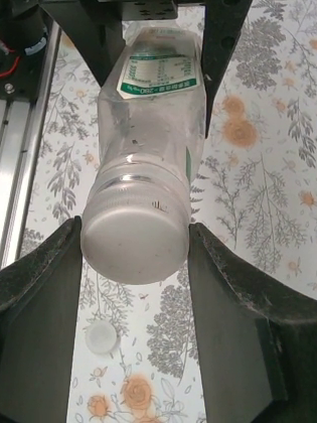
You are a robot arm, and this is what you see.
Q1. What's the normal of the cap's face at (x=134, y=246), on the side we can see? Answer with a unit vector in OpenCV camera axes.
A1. [0.03, 0.60, -0.80]

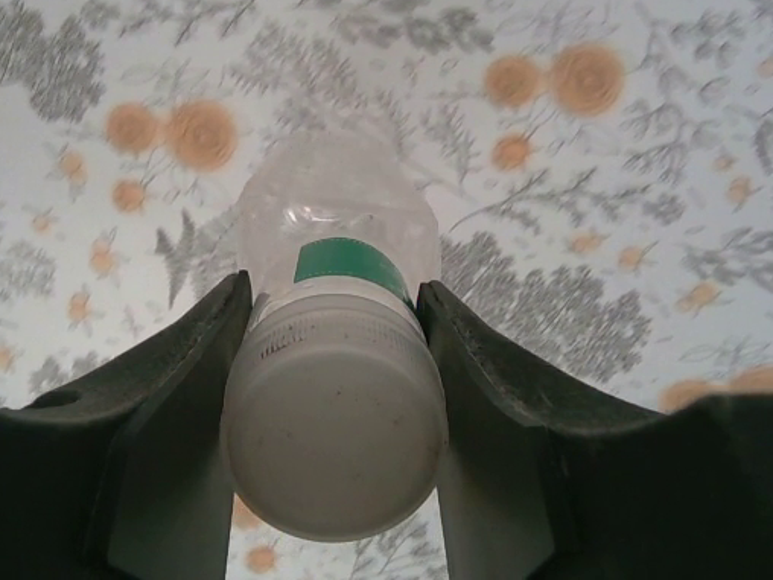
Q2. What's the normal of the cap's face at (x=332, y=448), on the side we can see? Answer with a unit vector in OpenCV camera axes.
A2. [0.08, 0.28, -0.96]

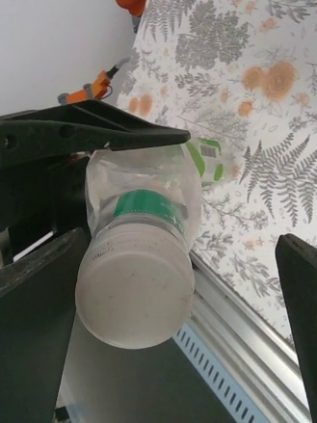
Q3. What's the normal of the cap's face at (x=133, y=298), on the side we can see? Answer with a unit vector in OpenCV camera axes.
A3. [-0.01, 0.31, -0.95]

